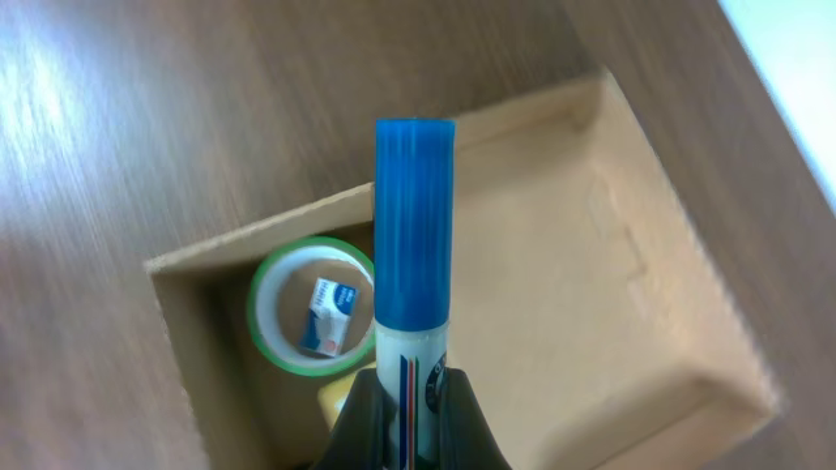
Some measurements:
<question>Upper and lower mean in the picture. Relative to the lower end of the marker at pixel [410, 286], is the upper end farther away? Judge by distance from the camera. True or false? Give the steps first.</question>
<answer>Ends: upper [410, 119]; lower [410, 469]
Axis, lower to upper (right, down, forward): [0.00, -0.99, -0.12]
Result: false</answer>
